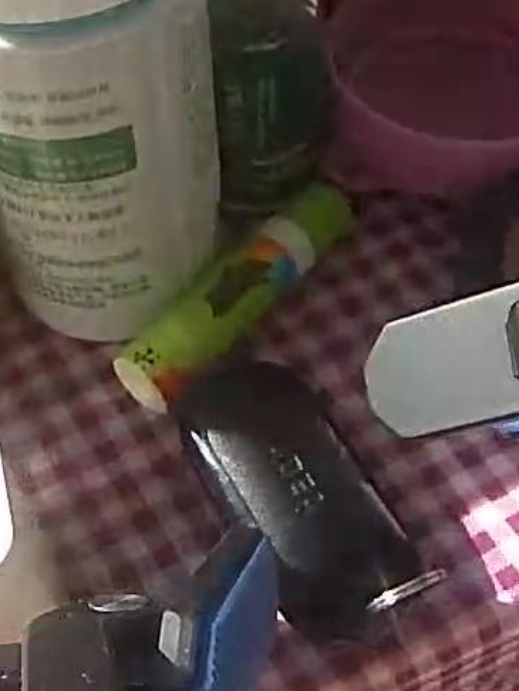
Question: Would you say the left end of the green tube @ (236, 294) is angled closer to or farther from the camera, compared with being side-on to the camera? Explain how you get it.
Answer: Ends: left (128, 391); right (345, 197)
Axis, right to left (right, down, forward): (-0.66, 0.62, -0.42)
Result: closer to the camera

